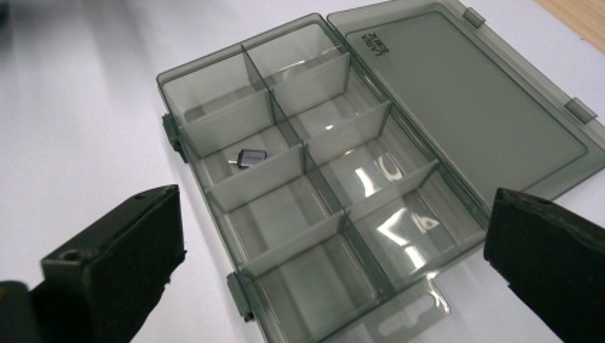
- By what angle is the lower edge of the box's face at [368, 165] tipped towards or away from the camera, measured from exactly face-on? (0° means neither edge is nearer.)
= Towards the camera by 26 deg.
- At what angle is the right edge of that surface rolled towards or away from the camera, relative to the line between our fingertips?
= Towards the camera by 3 deg.
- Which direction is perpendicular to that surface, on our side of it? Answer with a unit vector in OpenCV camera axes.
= x=-0.04, y=-0.42, z=-0.91
